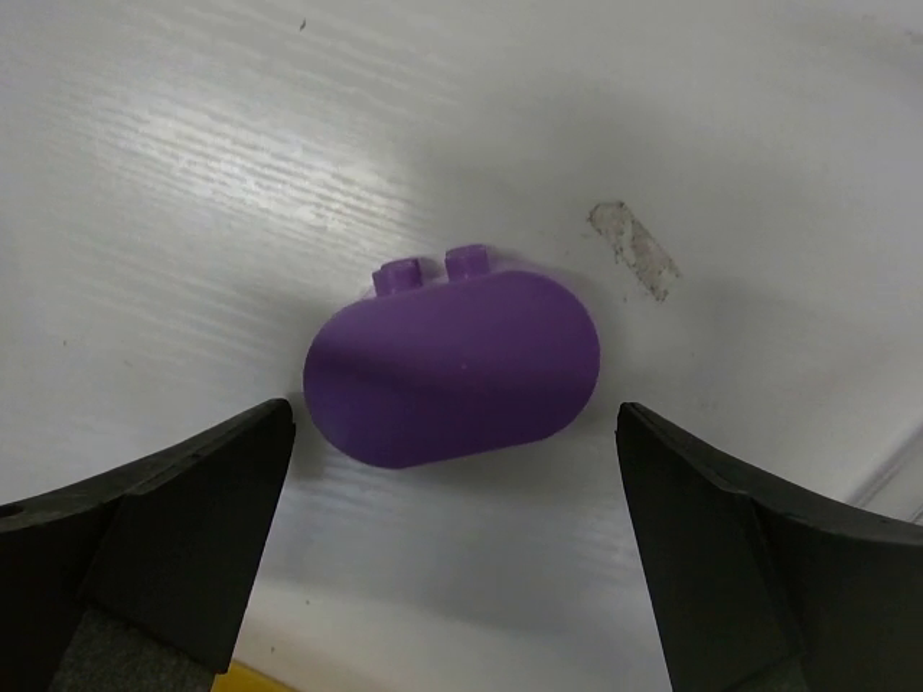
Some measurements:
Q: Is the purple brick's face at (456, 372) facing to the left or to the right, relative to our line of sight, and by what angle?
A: 0 degrees.
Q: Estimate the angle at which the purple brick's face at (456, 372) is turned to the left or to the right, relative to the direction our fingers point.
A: Right by 2 degrees.
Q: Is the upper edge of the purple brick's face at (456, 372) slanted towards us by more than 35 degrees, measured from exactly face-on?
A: No.
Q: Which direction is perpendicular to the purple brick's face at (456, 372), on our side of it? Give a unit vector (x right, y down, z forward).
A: (0.00, 0.24, -0.97)
